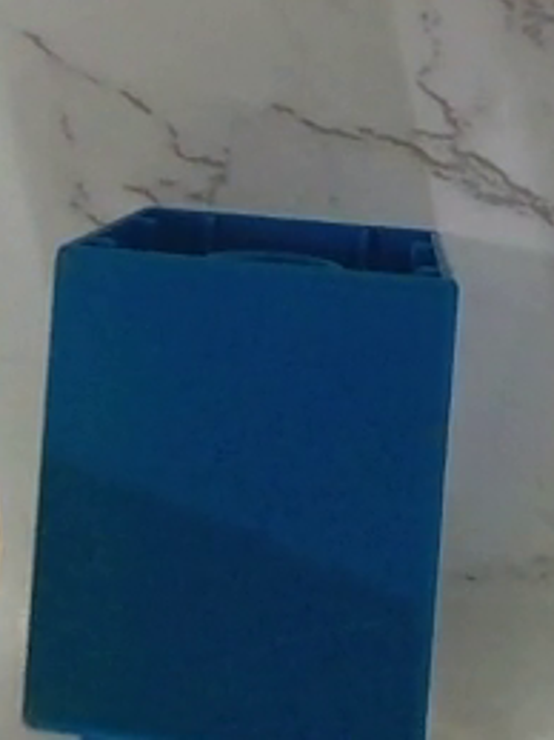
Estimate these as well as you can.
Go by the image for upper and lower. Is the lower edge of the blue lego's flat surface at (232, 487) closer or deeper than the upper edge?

Deeper.

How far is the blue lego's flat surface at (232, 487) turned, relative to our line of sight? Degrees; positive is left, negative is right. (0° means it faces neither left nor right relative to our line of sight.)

8

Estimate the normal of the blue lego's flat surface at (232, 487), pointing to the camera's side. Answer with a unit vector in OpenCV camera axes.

(-0.09, 0.19, -0.98)

